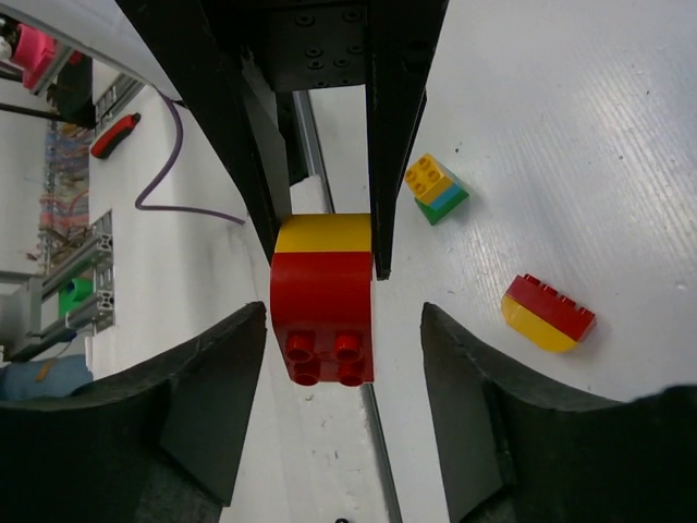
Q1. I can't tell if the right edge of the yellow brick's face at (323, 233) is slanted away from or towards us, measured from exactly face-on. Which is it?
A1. towards

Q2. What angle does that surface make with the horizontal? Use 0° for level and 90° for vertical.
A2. 42 deg

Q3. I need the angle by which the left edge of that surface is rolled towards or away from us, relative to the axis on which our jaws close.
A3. away by 3 deg

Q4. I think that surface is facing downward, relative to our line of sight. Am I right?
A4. no

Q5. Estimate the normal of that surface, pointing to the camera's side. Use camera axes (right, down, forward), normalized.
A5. [-0.08, -0.66, -0.74]

